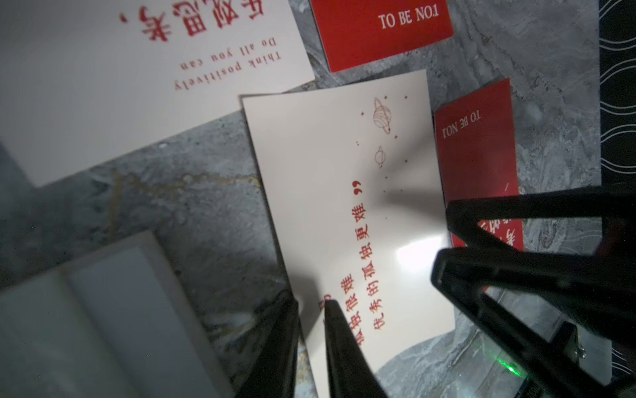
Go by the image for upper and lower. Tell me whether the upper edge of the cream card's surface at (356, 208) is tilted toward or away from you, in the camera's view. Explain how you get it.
Normal (right, down, forward): [0.49, 0.10, -0.87]
Result: toward me
